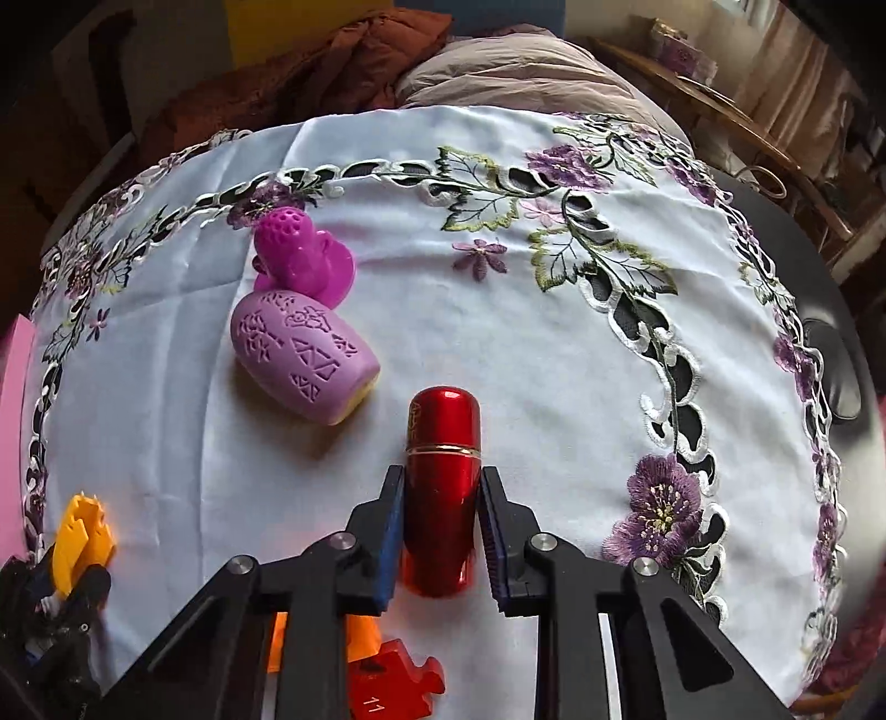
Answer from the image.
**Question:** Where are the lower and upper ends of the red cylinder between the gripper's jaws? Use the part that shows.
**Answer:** <434, 598> and <449, 386>

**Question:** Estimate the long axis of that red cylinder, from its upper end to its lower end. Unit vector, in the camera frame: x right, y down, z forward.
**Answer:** (-0.07, 0.94, -0.34)

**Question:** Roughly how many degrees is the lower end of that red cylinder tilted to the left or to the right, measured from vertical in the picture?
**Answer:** left by 4°

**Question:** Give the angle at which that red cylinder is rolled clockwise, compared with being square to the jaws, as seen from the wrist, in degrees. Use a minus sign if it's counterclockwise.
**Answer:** 5

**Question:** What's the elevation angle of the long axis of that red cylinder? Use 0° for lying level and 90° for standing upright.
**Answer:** 5°

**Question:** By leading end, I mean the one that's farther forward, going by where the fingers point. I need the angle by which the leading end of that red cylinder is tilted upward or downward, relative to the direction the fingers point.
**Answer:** up by 60°

